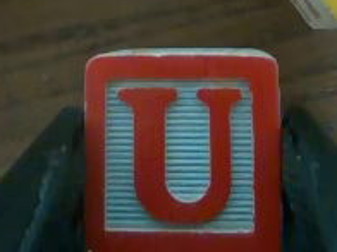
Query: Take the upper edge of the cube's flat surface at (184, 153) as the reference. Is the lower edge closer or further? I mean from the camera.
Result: Further.
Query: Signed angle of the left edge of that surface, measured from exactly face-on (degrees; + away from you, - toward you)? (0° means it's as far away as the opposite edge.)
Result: 1
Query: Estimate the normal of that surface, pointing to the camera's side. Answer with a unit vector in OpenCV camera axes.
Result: (-0.04, 0.10, -0.99)
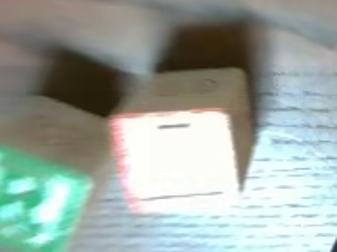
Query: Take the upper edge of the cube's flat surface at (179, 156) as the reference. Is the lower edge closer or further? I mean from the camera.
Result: Further.
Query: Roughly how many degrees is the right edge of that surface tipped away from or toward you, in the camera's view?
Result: 15 deg toward.
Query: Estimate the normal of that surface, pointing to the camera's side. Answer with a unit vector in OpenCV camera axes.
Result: (-0.25, 0.42, -0.87)
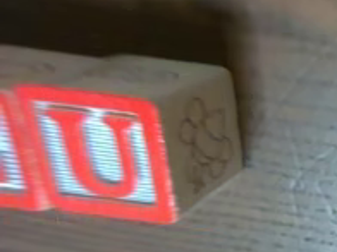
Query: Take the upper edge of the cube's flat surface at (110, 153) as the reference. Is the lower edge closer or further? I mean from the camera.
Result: Further.
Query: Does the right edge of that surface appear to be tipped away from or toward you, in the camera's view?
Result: Toward.
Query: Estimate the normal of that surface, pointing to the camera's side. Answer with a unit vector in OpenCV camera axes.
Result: (-0.53, 0.32, -0.78)
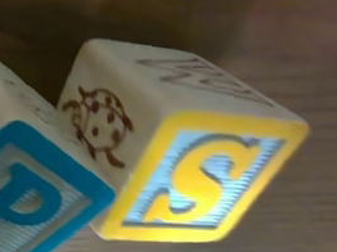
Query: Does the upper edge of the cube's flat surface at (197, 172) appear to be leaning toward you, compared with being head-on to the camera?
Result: Yes.
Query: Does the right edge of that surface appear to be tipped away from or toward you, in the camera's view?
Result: Away.
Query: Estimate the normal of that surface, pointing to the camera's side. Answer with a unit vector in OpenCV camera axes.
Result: (0.53, 0.50, -0.68)
